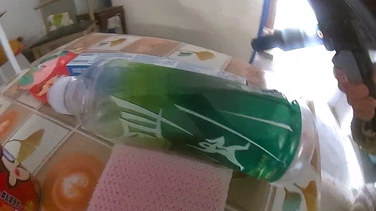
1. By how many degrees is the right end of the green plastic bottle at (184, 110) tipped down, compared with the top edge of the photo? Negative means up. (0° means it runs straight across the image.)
14
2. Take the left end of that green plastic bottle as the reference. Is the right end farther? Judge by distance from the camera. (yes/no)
No.
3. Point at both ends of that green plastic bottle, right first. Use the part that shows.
(311, 158) and (48, 92)
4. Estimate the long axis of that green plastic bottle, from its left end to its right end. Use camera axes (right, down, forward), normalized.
x=0.96, y=0.22, z=-0.15
